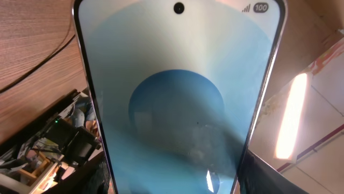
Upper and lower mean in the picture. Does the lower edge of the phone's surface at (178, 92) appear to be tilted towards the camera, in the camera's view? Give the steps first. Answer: Normal (right, down, forward): [-0.03, 0.43, -0.90]
Result: No.
